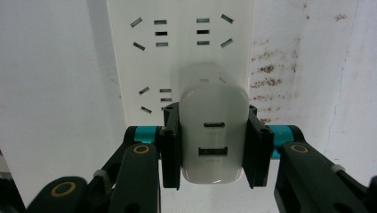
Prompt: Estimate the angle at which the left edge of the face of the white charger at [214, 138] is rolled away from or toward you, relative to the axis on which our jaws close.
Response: 2° toward

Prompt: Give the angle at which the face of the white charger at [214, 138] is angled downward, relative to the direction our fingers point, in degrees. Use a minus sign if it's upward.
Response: 2

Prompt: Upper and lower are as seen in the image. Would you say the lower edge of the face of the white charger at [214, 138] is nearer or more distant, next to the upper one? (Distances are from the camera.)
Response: More distant

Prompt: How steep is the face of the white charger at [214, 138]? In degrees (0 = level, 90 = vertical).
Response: 3°

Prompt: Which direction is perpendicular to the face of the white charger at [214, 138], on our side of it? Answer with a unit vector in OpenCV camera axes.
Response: [0.04, 0.32, -0.95]

